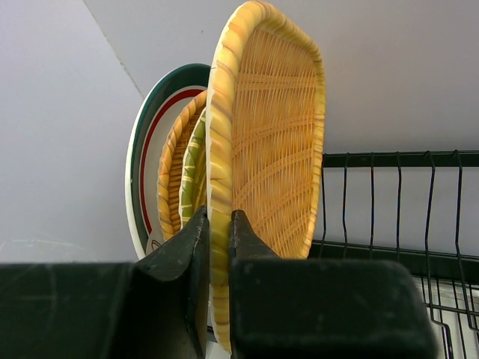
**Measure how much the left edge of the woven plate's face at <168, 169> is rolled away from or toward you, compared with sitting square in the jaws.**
Toward by 24°.

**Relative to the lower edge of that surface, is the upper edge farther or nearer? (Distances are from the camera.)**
Farther.

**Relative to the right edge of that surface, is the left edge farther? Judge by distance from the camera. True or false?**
False.

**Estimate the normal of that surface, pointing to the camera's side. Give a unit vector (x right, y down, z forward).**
(0.42, -0.13, -0.90)

